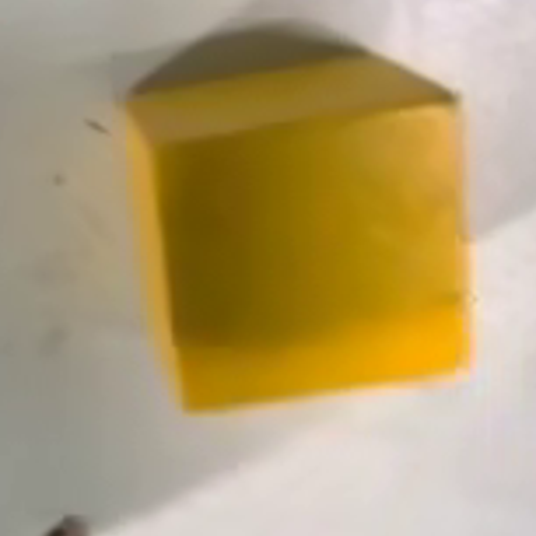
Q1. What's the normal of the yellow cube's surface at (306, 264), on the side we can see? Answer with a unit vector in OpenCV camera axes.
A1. [0.16, 0.27, -0.95]

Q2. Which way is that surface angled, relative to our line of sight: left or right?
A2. right

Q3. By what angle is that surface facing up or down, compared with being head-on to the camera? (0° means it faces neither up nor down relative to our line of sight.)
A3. down by 16°

